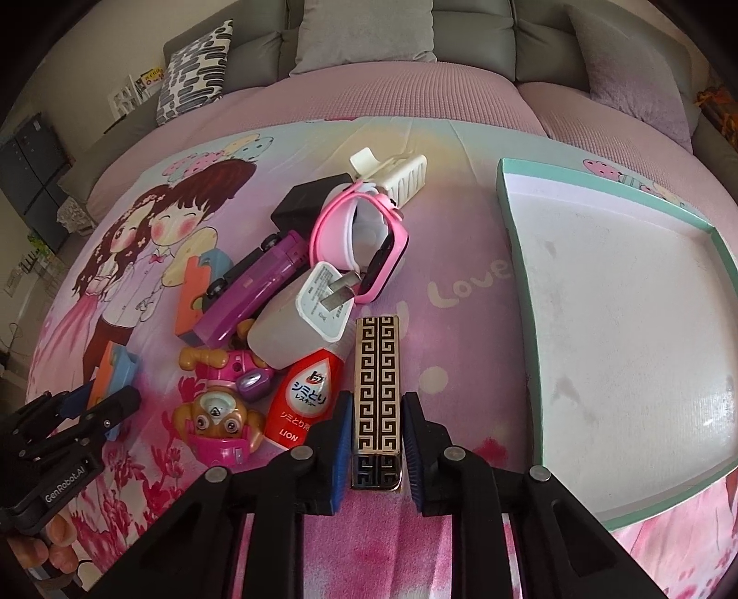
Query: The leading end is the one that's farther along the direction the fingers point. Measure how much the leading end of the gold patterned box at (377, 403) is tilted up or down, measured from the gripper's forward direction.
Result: 47° up
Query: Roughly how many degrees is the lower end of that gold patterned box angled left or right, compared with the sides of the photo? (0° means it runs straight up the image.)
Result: 1° left
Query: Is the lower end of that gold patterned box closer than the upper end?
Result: yep
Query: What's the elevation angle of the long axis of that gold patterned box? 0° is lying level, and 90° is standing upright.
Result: 1°
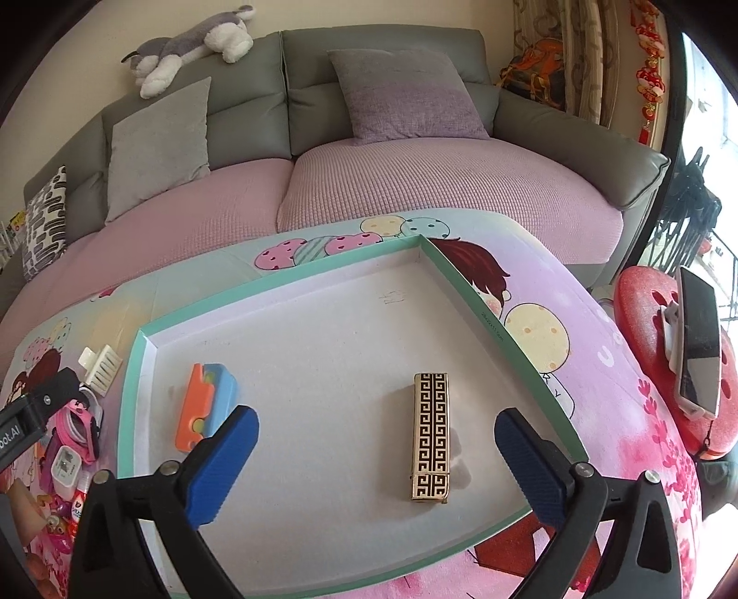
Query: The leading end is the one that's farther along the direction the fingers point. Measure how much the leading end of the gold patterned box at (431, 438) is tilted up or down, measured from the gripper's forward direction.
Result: 36° up
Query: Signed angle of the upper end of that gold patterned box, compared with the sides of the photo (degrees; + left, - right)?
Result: 0
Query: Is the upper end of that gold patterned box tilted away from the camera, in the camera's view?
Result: yep
